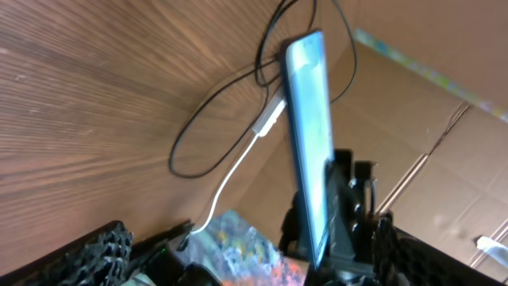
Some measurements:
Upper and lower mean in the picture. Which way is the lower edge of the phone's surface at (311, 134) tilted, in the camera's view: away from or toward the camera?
away from the camera
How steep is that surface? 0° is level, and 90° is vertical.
33°
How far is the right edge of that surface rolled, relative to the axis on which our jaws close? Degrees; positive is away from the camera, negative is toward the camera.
58
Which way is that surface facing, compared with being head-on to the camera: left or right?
right
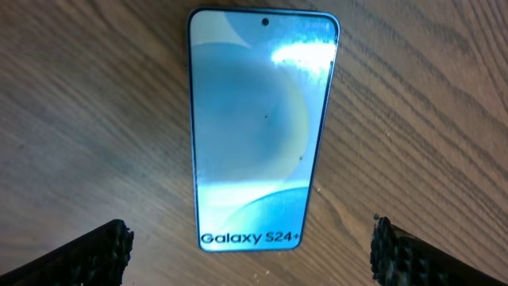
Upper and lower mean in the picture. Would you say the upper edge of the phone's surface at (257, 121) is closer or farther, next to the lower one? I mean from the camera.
closer
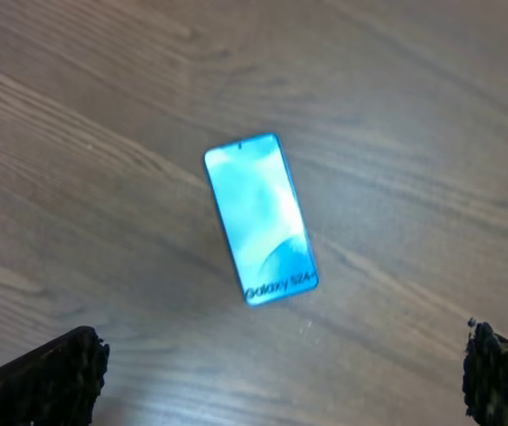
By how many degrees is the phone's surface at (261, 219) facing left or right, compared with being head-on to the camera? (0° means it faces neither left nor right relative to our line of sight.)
0°
